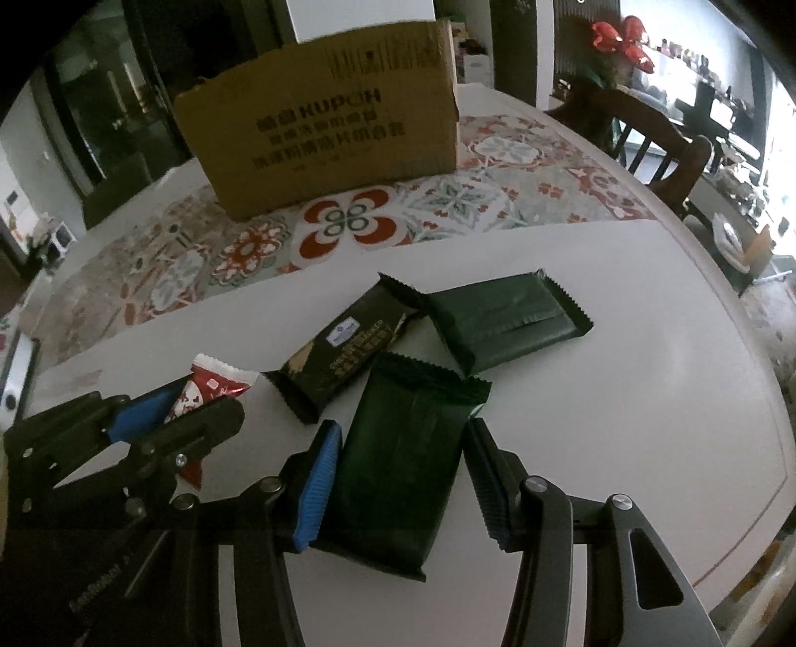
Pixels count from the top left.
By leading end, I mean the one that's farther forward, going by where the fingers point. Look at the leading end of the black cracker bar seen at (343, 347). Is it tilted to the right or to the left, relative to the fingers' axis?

right

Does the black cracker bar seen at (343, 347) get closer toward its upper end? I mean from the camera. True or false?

false

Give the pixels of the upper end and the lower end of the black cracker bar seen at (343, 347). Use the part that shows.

(402, 288) and (286, 407)

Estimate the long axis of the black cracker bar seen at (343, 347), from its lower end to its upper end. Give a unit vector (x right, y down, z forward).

x=0.64, y=-0.67, z=0.38

